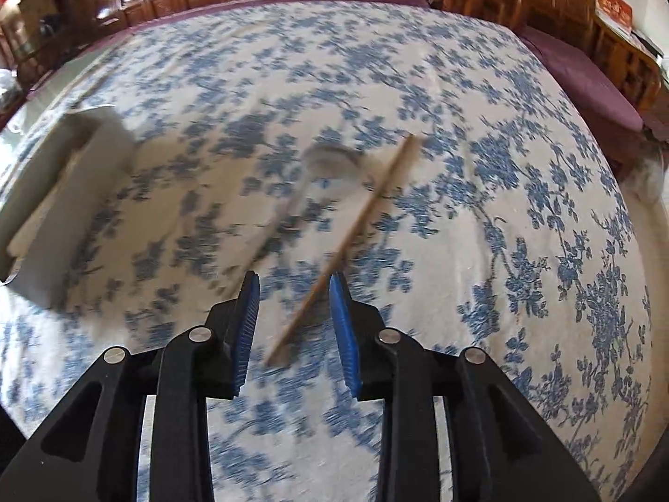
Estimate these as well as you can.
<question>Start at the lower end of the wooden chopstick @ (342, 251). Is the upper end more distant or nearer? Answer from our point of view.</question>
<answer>more distant</answer>
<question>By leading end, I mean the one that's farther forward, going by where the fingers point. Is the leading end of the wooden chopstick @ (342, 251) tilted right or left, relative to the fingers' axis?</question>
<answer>right</answer>
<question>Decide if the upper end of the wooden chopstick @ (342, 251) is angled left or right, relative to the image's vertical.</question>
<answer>right</answer>
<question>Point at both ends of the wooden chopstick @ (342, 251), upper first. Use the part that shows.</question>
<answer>(411, 133) and (264, 363)</answer>
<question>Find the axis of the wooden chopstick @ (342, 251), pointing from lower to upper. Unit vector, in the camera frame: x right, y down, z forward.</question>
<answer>x=0.50, y=-0.78, z=0.38</answer>
